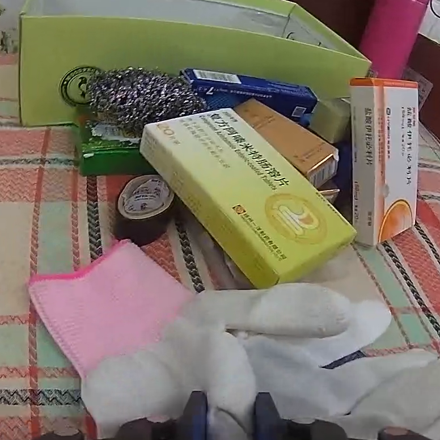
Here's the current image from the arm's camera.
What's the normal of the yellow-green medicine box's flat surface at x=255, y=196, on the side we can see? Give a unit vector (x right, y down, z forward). (0.28, -0.66, -0.70)
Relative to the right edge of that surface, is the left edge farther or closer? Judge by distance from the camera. closer
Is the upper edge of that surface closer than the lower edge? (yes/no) no
